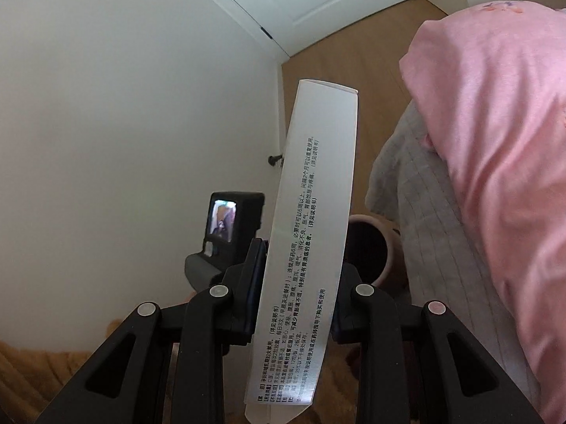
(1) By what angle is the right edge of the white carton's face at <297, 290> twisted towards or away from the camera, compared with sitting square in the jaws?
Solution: 6 degrees away.
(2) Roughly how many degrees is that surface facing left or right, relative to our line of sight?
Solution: 9 degrees right.
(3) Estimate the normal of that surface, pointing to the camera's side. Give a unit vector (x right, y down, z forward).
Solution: x=0.09, y=-0.16, z=-0.98
